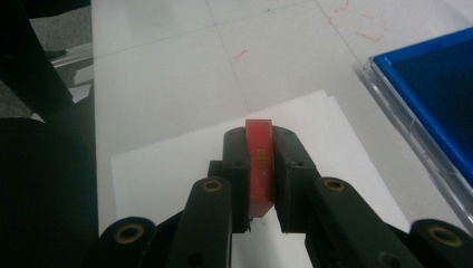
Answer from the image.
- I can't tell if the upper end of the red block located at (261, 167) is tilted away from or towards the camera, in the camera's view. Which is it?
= away
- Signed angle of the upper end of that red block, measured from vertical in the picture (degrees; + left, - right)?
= 2
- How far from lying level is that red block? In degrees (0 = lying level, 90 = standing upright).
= 2°
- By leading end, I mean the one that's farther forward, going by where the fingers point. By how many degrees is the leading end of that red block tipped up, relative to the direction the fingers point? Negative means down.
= 44
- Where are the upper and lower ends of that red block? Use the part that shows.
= (259, 119) and (263, 217)
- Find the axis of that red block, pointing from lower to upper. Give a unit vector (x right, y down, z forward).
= (0.01, -0.88, 0.47)
